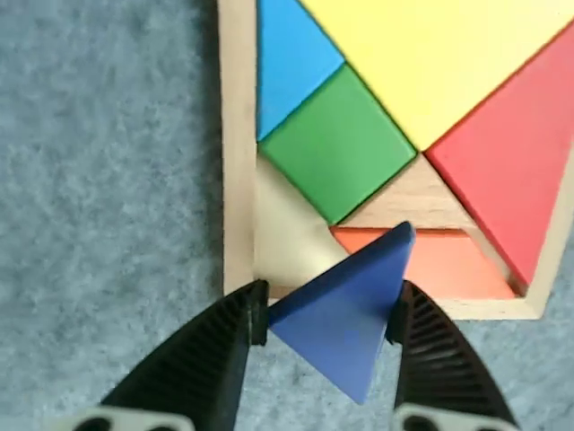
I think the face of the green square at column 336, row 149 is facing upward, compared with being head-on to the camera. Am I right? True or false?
false
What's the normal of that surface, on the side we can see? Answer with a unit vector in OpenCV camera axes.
(0.08, 0.32, -0.94)
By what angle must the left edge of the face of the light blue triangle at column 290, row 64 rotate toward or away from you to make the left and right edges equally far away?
turn it 4 degrees away from me
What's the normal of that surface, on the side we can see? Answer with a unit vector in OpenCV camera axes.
(0.06, 0.33, -0.94)
